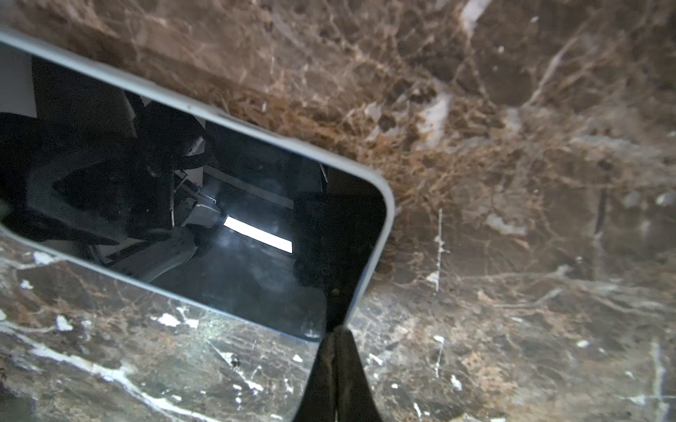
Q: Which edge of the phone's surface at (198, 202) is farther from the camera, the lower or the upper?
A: Lower.
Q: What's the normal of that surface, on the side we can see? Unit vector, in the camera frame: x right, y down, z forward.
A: [-0.02, 0.36, -0.93]
